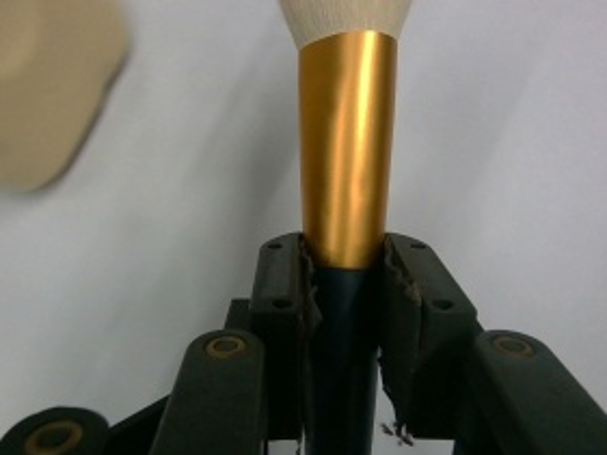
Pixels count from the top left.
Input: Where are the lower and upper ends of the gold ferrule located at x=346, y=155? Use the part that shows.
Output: x=342, y=267 and x=350, y=31
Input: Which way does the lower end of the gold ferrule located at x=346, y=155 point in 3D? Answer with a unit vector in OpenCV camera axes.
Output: (-0.02, 0.99, 0.17)
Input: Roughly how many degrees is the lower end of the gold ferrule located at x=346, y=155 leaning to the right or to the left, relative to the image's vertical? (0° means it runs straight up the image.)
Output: Left by 2°.
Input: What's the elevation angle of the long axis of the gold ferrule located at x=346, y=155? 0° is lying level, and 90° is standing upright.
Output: 20°.
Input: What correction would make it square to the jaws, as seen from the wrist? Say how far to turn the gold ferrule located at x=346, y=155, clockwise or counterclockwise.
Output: Turn it CCW by 1°.
